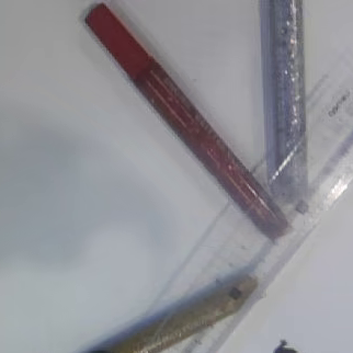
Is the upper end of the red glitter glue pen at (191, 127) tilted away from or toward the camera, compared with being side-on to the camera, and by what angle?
2° toward the camera.
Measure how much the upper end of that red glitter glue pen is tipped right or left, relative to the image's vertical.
40° left.
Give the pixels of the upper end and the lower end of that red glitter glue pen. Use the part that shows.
(92, 8) and (281, 235)
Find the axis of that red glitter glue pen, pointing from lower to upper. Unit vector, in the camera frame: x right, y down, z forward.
x=-0.65, y=-0.75, z=-0.08
